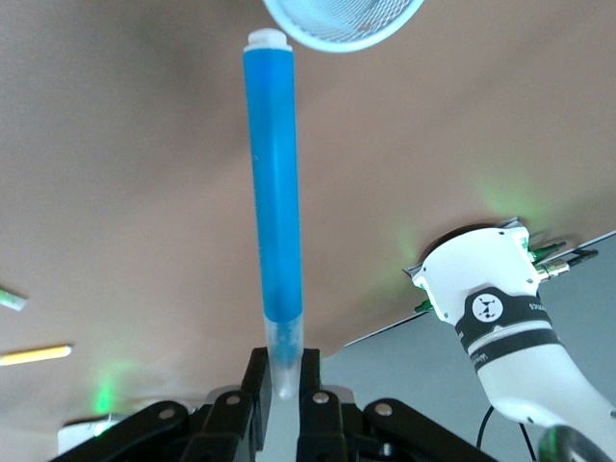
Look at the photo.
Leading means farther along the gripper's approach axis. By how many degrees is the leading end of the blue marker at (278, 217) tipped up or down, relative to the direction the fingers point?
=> Down by 72°.
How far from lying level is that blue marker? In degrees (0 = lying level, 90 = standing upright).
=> 28°.
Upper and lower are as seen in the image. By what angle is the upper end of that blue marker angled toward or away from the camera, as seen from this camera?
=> Toward by 28°.
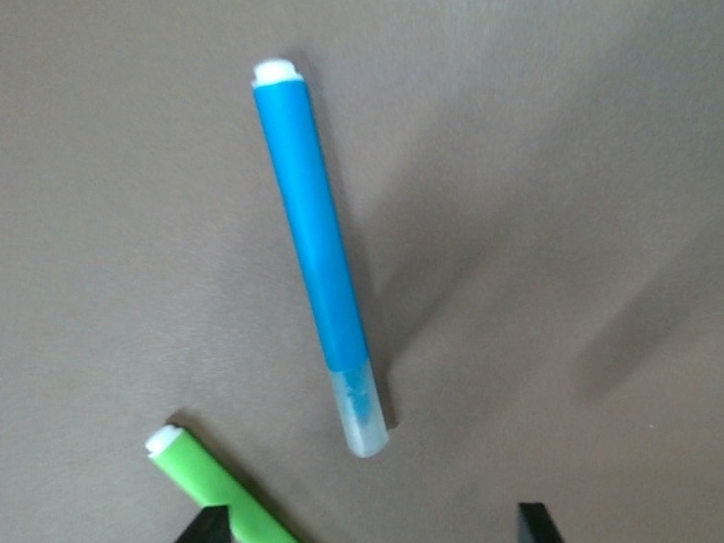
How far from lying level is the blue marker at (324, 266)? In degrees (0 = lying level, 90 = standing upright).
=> 1°.
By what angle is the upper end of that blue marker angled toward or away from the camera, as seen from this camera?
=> Toward by 15°.
